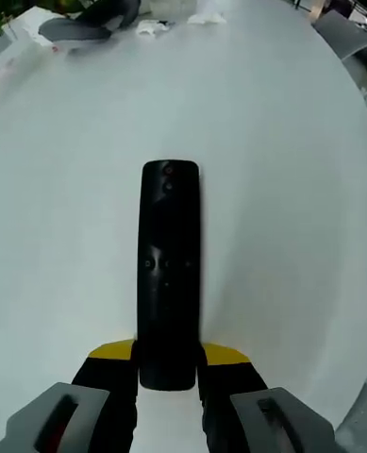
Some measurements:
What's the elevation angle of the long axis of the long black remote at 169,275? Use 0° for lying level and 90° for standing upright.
0 deg

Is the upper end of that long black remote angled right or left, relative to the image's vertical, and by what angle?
2 deg right

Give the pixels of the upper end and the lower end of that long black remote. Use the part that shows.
172,160 and 166,390

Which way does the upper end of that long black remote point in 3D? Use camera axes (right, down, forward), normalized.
[0.02, -0.98, 0.18]

